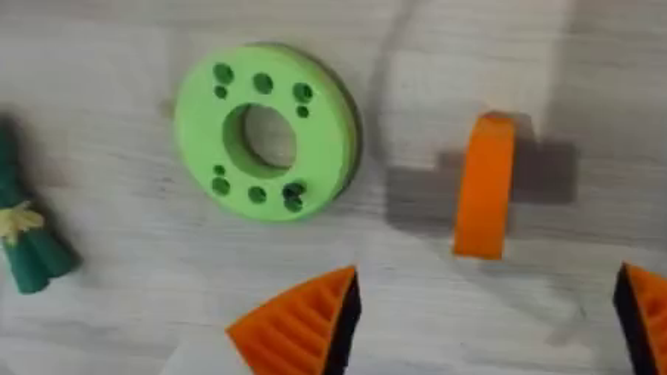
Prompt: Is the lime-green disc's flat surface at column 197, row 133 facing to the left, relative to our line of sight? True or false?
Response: True

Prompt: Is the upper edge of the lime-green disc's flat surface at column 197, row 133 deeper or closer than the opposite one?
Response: Closer

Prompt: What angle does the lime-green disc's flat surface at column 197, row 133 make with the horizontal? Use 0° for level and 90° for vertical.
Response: 0 deg

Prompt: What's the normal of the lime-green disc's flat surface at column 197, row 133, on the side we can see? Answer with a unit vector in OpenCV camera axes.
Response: (-0.31, 0.29, -0.91)

